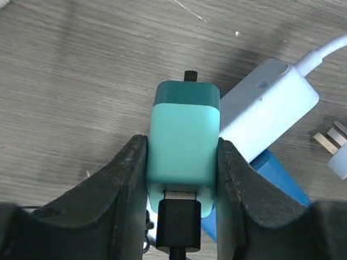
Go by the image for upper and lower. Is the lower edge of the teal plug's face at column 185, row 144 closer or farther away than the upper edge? closer
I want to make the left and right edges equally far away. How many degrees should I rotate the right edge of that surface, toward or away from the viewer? turn it 1 degree away from the viewer
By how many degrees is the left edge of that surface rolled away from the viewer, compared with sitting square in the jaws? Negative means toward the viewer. 1
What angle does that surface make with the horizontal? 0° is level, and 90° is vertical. 41 degrees
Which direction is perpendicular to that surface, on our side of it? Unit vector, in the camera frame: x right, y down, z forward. [-0.04, -0.38, -0.93]
